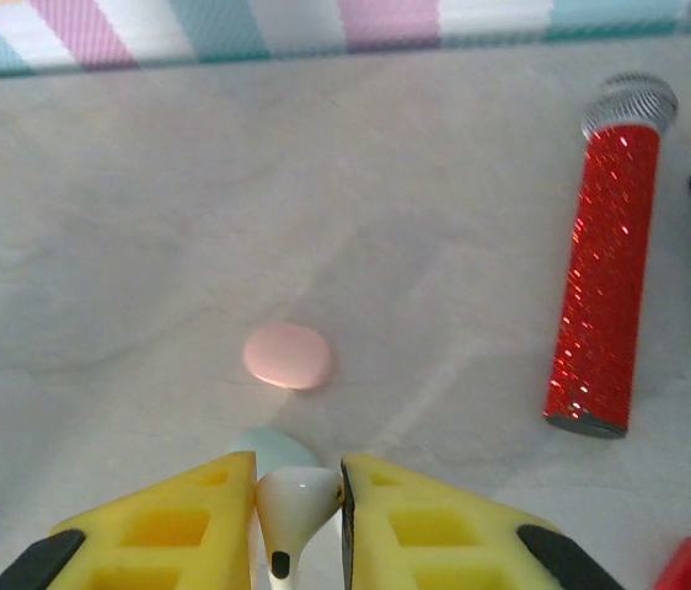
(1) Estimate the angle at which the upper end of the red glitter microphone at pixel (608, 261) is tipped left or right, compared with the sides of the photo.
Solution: right by 9°
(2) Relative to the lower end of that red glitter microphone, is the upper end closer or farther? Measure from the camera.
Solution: farther
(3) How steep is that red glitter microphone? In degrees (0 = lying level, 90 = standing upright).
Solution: 2°
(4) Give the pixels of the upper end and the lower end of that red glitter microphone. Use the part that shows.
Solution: (638, 72) and (581, 434)
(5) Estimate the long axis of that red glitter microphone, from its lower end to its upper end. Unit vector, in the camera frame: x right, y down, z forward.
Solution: x=0.29, y=-0.91, z=0.31
